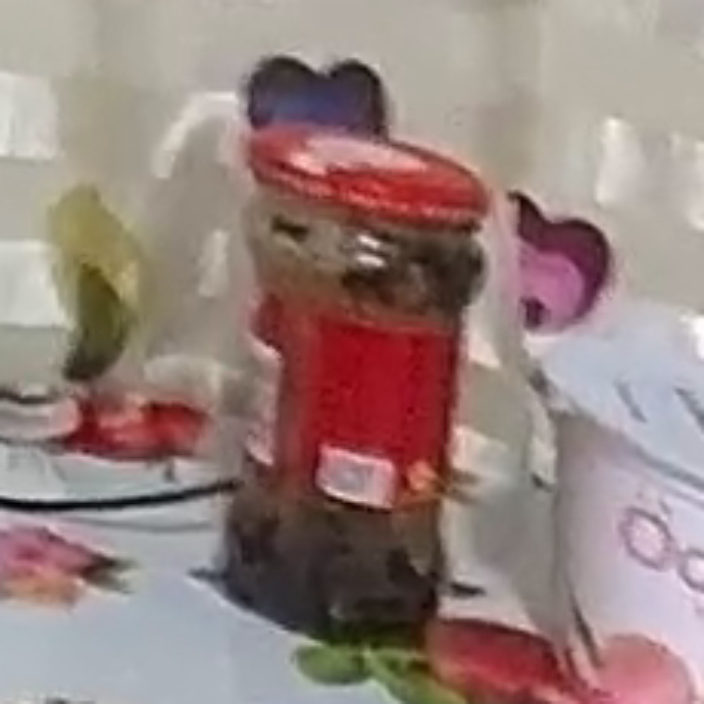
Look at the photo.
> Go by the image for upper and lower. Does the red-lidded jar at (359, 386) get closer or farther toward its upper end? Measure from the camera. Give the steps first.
Ends: upper (374, 132); lower (330, 641)
Axis, lower to upper (right, down, forward): [0.15, -0.95, -0.28]
Result: closer
